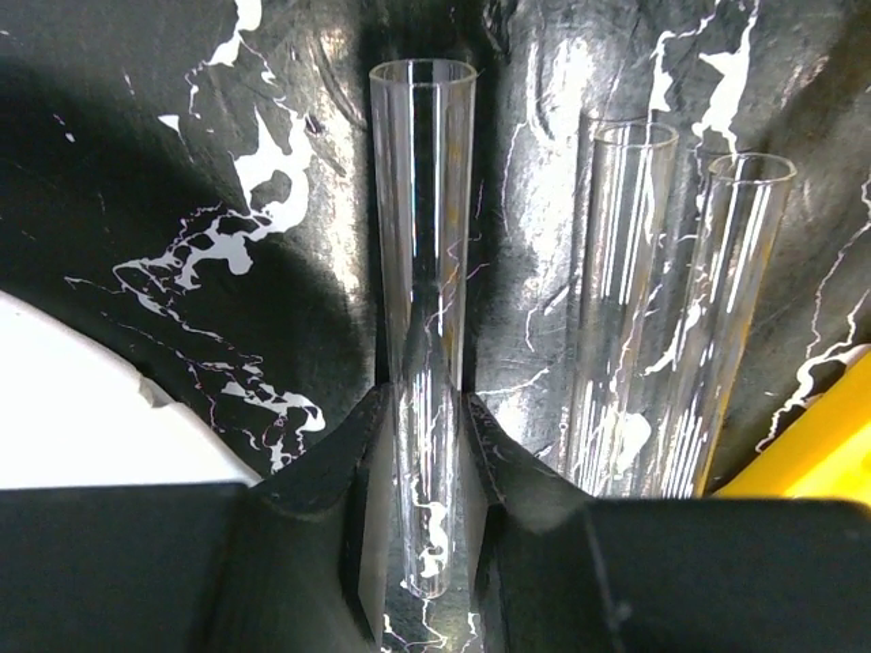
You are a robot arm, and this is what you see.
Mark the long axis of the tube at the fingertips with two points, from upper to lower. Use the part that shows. [418, 60] and [431, 597]
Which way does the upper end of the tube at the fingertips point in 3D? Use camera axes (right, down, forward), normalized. [-0.01, -0.78, -0.63]
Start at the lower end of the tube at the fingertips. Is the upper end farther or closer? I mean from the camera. Closer
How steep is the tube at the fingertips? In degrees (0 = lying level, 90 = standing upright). 1°
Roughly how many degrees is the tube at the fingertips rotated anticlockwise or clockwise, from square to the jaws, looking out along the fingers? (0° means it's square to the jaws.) 1° anticlockwise
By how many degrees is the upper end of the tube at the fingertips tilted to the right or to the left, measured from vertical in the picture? 1° left
